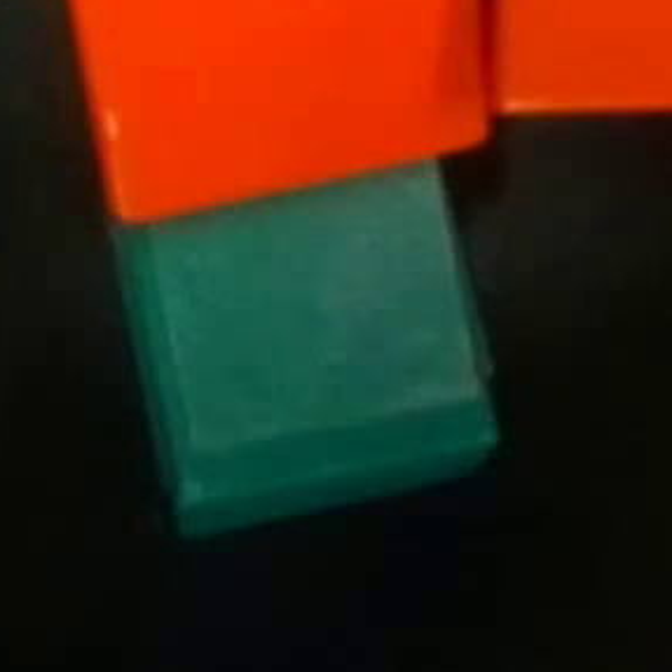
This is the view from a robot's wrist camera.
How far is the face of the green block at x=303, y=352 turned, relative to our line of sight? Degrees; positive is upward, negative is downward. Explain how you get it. Normal (right, down, forward): x=0.15, y=0.25, z=-0.96
Result: -15
